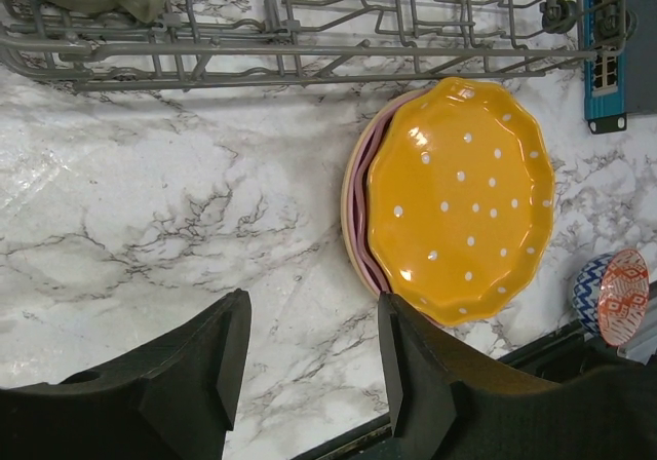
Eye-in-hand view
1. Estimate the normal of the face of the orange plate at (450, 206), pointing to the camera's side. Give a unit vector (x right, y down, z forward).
x=0.42, y=0.07, z=-0.90
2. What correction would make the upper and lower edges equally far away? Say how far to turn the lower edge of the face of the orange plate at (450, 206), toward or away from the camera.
Turn it 2 deg toward the camera.
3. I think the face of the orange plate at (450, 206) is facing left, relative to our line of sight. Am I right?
Nope.
